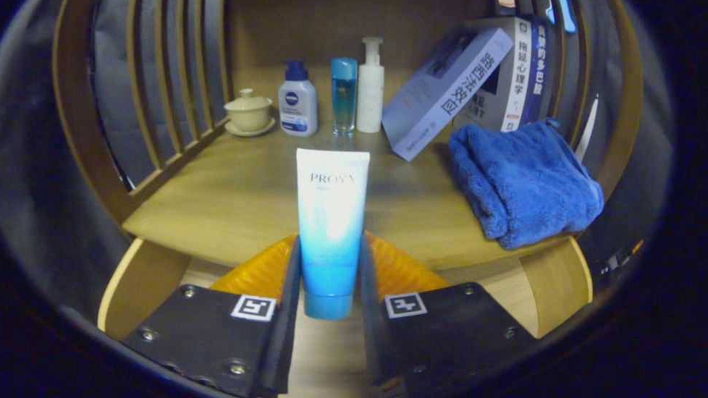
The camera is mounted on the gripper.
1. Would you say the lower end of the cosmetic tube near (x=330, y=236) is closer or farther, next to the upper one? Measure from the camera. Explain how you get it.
Ends: lower (x=325, y=320); upper (x=336, y=150)
Axis, upper to lower (right, down, forward): (-0.05, 0.99, 0.11)
Result: Farther
